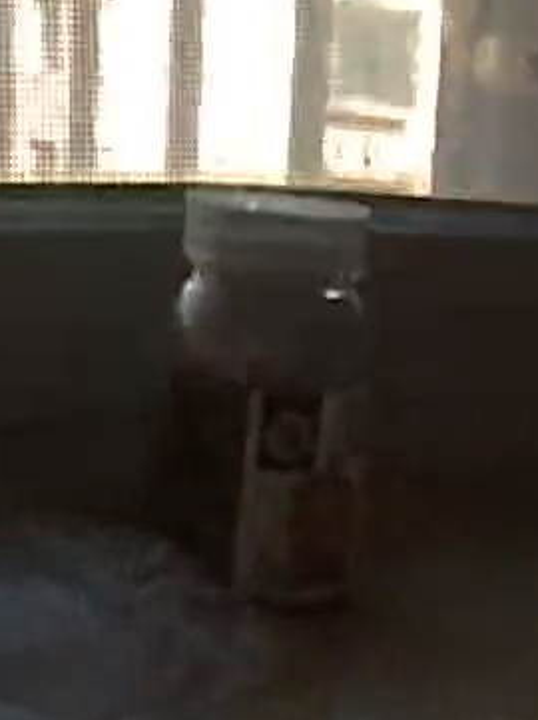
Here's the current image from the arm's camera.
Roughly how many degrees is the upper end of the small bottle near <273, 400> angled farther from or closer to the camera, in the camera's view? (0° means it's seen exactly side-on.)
Farther from the camera by 2 deg.
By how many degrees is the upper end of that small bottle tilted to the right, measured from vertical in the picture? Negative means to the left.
1
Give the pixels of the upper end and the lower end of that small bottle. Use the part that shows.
<273, 192> and <269, 608>
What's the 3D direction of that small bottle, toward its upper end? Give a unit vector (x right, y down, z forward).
(0.02, -1.00, 0.06)
